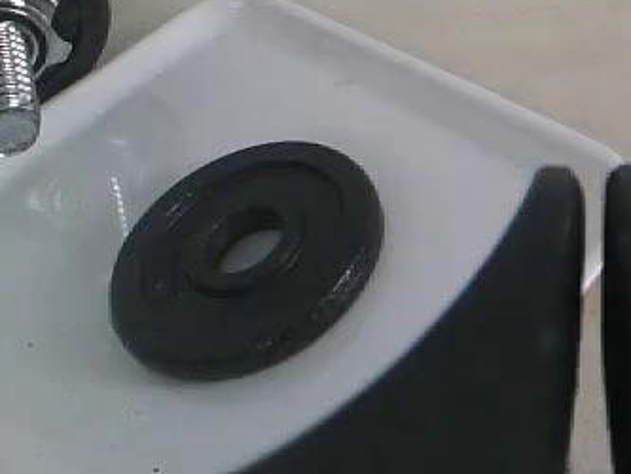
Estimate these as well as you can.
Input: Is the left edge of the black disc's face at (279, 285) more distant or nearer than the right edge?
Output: more distant
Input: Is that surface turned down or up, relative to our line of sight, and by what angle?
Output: 39° up
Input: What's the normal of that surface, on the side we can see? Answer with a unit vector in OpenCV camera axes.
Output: x=-0.29, y=-0.63, z=-0.72
